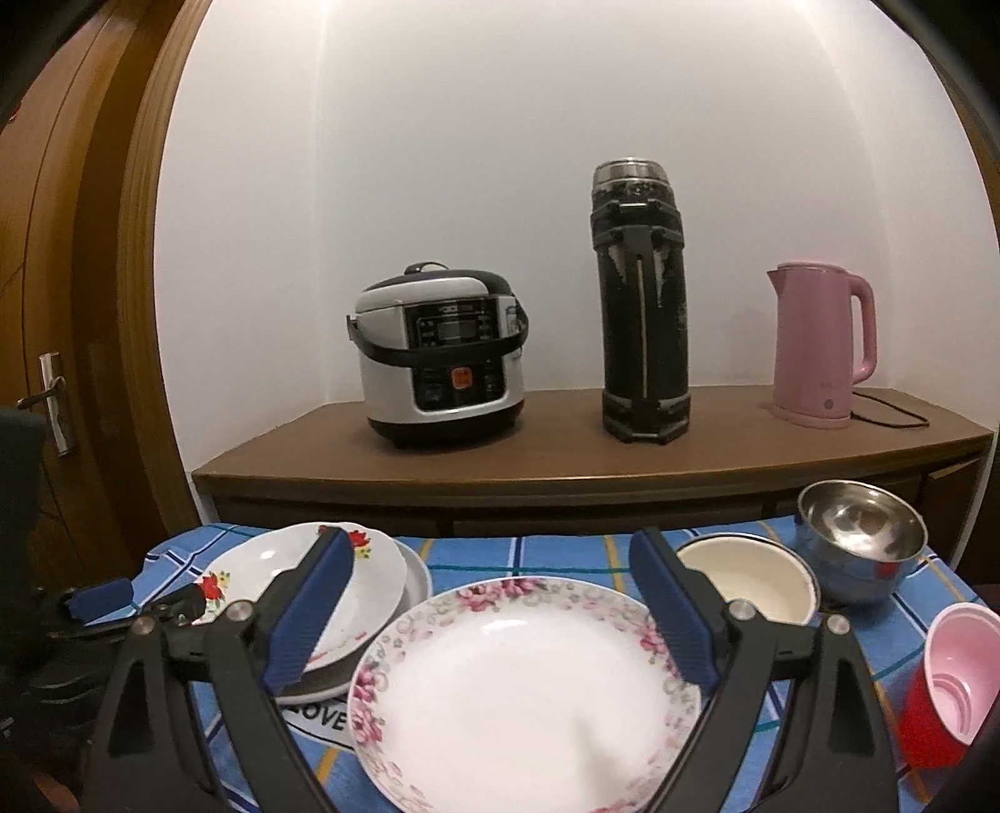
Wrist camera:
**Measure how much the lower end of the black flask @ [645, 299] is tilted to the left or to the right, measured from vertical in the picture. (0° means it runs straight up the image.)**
Right by 4 deg

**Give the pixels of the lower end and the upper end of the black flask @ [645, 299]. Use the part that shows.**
[648, 444] and [627, 158]

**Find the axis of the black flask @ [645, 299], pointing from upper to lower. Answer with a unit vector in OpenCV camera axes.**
x=0.08, y=0.97, z=0.21

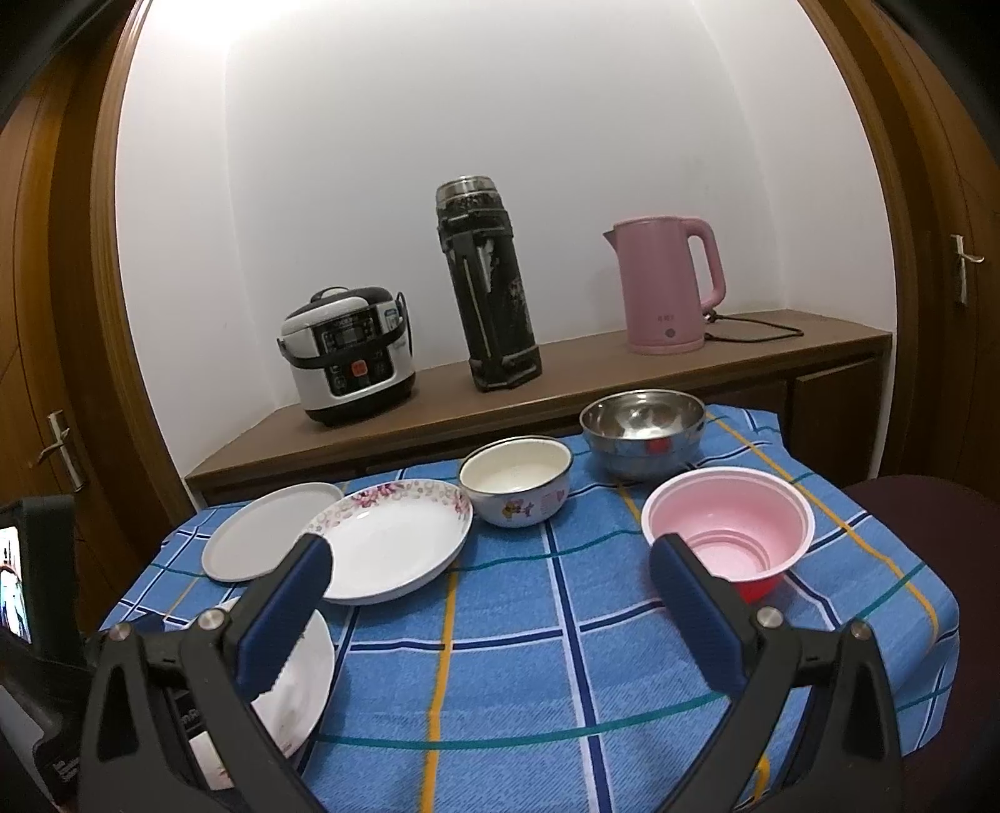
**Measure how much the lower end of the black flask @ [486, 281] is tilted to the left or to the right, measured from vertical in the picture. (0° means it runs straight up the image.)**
Right by 13 deg

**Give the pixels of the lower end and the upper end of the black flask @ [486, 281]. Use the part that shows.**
[510, 388] and [461, 176]

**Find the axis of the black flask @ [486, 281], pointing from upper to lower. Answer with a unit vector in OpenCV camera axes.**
x=0.21, y=0.93, z=0.29

